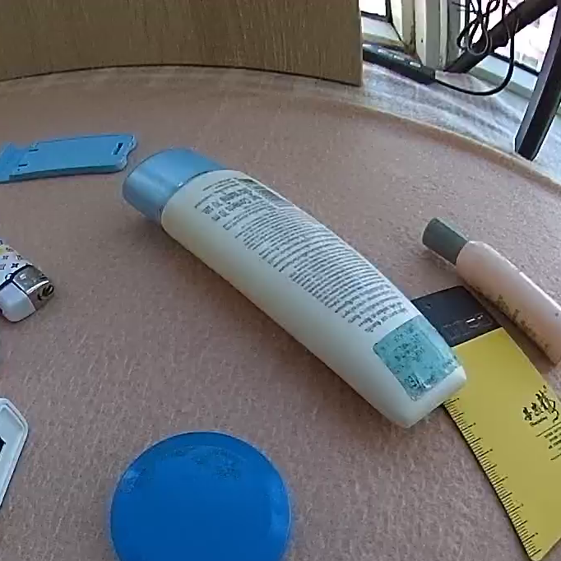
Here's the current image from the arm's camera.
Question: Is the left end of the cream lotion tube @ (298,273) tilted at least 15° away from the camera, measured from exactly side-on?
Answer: Yes.

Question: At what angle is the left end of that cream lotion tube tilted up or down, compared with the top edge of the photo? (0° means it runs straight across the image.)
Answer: 40° up.

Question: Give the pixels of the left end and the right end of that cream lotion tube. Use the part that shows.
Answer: (136,161) and (437,411)

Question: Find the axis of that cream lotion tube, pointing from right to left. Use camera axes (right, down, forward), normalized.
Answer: x=-0.67, y=-0.58, z=0.46

